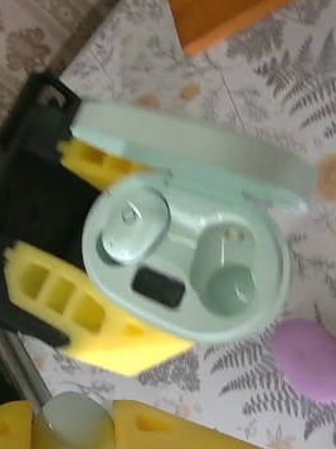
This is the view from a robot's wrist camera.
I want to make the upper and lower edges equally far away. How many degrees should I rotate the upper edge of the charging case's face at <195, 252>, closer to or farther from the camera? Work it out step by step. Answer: Normal (right, down, forward): (-0.33, -0.14, -0.93)
Result: turn it 5° closer to the camera
